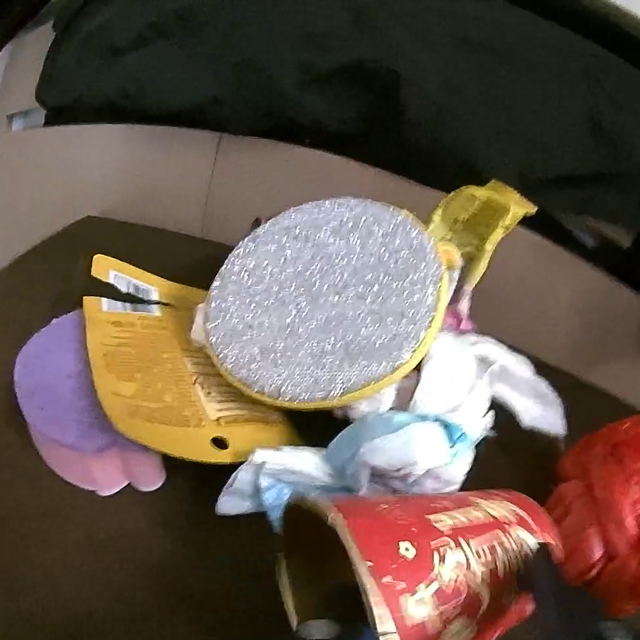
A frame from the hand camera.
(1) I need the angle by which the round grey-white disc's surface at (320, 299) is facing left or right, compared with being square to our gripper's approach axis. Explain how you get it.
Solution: Normal (right, down, forward): x=-0.19, y=-0.45, z=-0.88
Fingers: x=0.34, y=0.04, z=0.94
Result: Right by 9 degrees.
